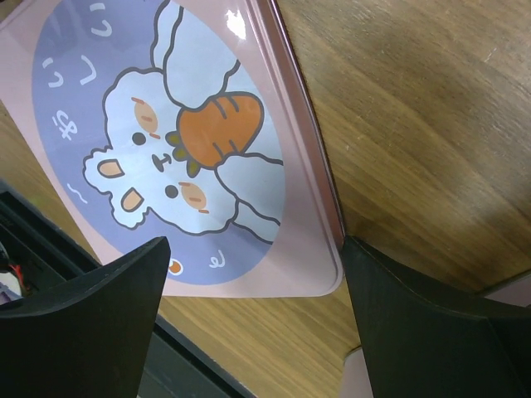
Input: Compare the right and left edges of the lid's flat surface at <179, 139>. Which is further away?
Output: Left
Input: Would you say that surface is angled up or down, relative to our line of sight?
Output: Down
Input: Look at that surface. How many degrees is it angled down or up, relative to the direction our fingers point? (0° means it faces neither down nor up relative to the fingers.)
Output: Up by 20°
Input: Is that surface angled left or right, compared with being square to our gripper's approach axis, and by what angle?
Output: Left by 25°
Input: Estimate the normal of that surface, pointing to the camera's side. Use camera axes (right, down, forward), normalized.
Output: (-0.41, 0.45, -0.79)
